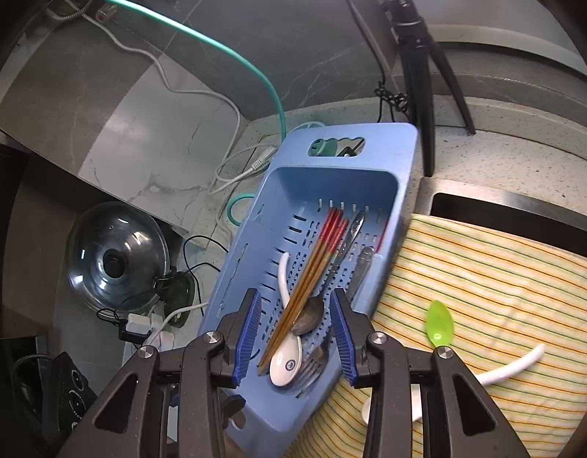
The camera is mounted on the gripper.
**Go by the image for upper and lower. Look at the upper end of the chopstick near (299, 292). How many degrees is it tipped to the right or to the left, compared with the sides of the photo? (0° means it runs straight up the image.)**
Right by 26°.

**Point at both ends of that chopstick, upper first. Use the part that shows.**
(338, 209) and (258, 373)

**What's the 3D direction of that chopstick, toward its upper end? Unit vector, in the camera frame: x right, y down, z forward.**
(0.43, -0.86, 0.26)

